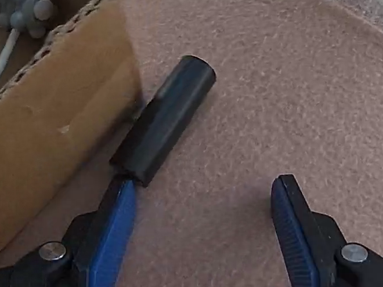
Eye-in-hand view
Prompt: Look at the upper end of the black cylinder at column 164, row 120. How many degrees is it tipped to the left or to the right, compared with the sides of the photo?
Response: 36° right

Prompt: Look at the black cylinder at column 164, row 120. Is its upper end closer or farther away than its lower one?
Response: farther away

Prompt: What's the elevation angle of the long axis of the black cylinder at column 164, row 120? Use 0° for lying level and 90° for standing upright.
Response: 1°

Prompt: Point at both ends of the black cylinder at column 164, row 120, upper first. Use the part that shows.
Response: column 206, row 62 and column 123, row 178

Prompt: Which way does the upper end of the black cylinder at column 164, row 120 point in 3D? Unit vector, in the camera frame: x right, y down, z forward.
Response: [0.52, -0.79, 0.31]

